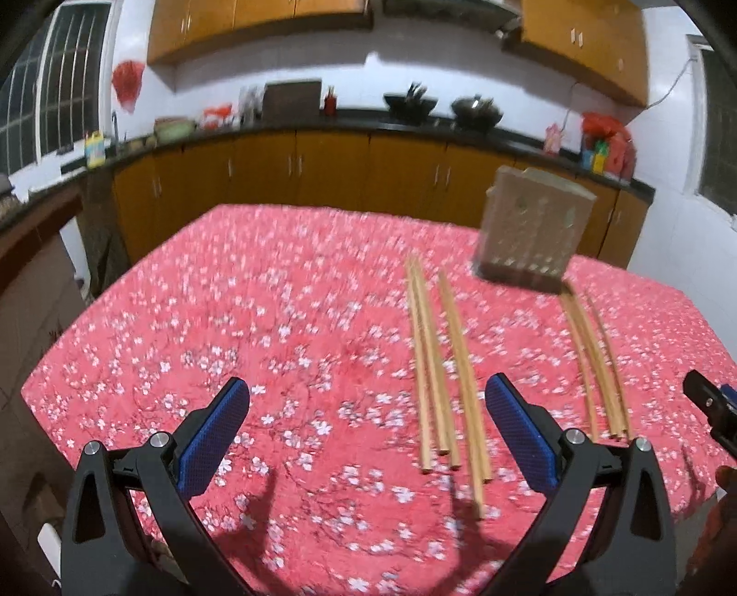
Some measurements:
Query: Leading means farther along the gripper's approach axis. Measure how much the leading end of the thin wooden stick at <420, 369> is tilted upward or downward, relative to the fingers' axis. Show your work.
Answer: Ends: upper <408, 264>; lower <427, 473>
Axis, lower to upper (right, down, forward): [0.06, -0.58, 0.81]
Fingers: [-0.01, -0.27, 0.96]
Result: 20 deg up.
